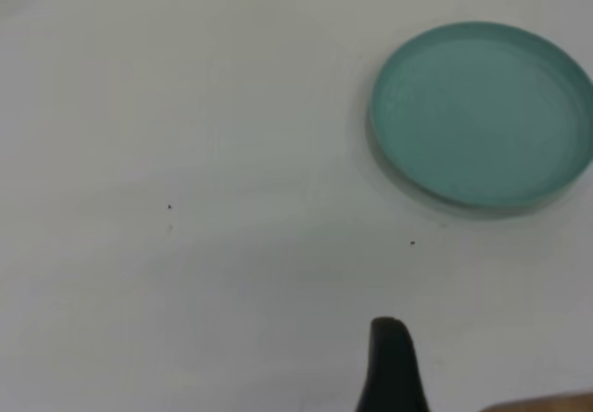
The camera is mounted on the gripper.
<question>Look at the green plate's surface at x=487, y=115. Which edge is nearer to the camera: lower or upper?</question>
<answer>the lower edge</answer>
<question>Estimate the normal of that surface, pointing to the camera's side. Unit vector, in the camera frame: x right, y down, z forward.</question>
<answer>x=-0.06, y=-0.47, z=-0.88</answer>
